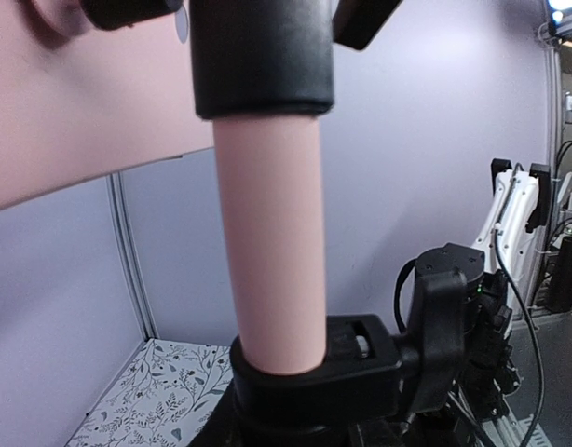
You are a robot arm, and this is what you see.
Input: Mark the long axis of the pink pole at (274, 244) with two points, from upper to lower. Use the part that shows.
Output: (264, 114) and (286, 375)
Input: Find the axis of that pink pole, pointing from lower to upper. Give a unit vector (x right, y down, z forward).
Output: [-0.07, -0.97, -0.24]
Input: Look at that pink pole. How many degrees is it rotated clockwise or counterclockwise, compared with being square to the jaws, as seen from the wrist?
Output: 3° counterclockwise.
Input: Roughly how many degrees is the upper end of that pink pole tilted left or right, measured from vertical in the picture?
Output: 5° left.
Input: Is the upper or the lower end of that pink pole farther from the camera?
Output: Lower.
